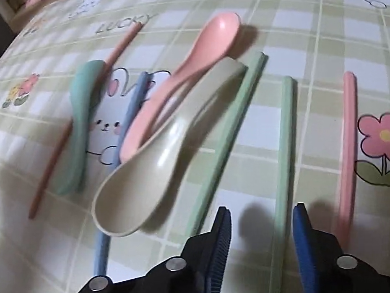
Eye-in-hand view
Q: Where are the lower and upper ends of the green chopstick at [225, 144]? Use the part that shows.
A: [191, 238] and [262, 52]
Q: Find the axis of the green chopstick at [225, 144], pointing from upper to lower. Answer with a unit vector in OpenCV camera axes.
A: (-0.37, 0.86, -0.34)
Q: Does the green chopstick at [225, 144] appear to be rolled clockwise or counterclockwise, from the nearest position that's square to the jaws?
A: clockwise
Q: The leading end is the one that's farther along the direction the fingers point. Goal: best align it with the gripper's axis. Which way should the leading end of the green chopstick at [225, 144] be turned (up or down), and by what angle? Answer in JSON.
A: {"turn": "down", "degrees": 51}
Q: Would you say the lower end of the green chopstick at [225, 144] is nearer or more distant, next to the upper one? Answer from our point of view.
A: nearer
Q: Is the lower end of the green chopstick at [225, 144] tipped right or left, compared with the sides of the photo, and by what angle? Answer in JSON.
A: {"direction": "left", "degrees": 21}
